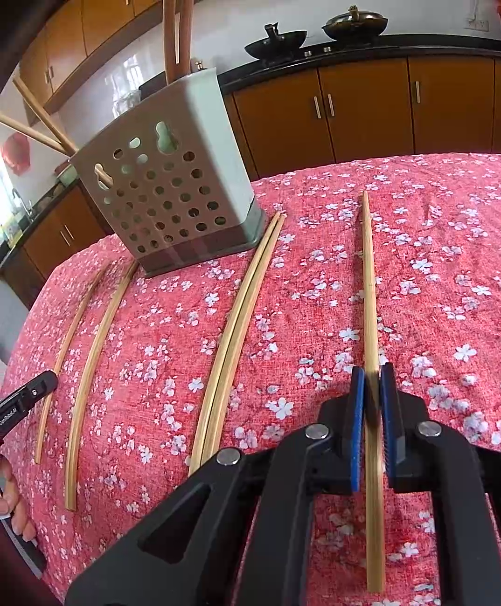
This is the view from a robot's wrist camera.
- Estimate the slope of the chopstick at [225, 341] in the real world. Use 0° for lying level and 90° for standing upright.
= 1 degree
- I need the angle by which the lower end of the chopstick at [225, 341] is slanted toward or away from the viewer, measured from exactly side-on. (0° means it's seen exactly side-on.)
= 33 degrees toward the viewer
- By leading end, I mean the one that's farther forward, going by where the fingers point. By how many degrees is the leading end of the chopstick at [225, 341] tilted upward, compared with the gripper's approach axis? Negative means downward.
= 36
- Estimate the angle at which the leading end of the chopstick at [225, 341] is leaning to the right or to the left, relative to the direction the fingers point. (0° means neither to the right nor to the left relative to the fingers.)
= 1 degree to the right
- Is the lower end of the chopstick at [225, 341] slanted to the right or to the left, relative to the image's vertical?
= to the left
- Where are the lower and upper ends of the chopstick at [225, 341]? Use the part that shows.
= [193, 475] and [278, 212]
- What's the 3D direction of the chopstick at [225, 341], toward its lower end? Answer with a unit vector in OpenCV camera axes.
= (-0.28, 0.77, -0.57)
